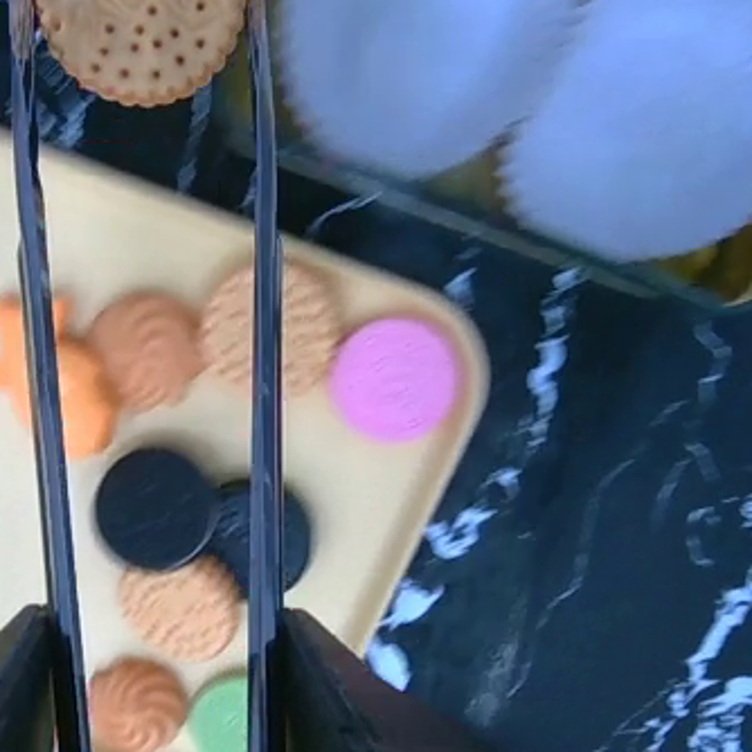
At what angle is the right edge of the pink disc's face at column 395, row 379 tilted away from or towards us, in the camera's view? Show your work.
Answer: Normal (right, down, forward): x=0.05, y=0.16, z=-0.99
Result: 4° away
